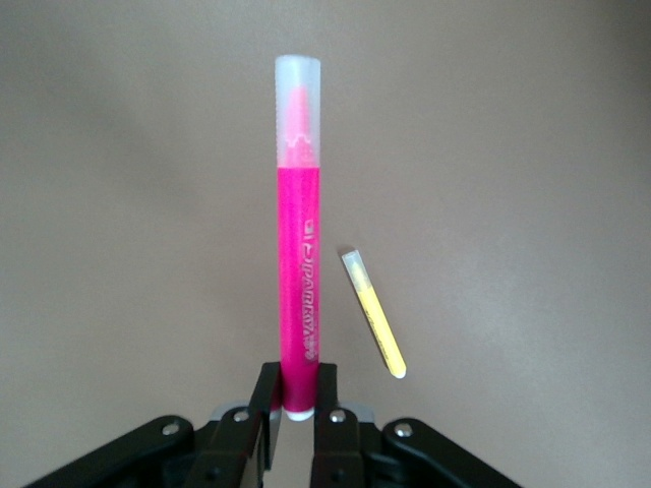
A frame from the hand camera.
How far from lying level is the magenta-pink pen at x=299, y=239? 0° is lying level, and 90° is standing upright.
1°
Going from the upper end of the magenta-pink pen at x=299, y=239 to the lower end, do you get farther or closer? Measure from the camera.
farther
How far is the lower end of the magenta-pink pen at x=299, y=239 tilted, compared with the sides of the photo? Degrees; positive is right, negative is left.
1
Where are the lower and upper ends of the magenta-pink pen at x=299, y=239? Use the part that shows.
x=302, y=420 and x=296, y=56
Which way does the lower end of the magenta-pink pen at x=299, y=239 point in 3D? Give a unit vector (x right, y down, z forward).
x=0.00, y=0.98, z=0.20
